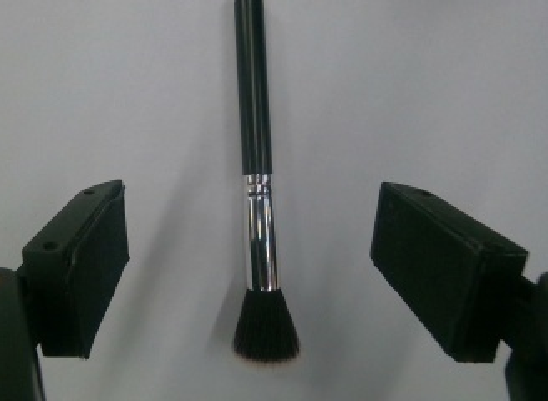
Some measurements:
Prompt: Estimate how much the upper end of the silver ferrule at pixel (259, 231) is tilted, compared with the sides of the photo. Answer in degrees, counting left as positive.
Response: 3

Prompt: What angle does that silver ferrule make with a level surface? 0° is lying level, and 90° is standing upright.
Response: 6°

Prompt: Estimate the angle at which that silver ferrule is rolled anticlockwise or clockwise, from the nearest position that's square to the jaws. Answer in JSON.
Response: {"direction": "anticlockwise", "degrees": 2}

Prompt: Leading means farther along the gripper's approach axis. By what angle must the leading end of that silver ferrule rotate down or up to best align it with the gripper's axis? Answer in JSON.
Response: {"turn": "down", "degrees": 69}

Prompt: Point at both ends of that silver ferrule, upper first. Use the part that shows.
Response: (257, 174) and (262, 290)

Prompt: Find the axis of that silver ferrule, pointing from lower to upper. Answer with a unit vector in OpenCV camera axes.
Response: (-0.05, -1.00, 0.05)

